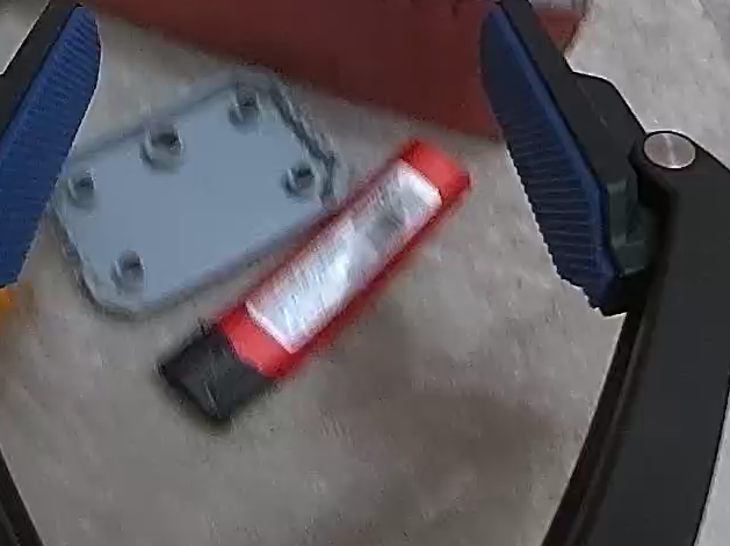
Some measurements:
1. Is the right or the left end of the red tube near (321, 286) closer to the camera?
left
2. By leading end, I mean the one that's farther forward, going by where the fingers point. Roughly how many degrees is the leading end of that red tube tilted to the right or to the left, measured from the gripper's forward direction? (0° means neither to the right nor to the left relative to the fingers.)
right by 44 degrees
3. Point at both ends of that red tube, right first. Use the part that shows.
(446, 154) and (187, 405)
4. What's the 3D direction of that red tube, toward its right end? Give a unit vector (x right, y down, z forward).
x=0.63, y=-0.71, z=0.33
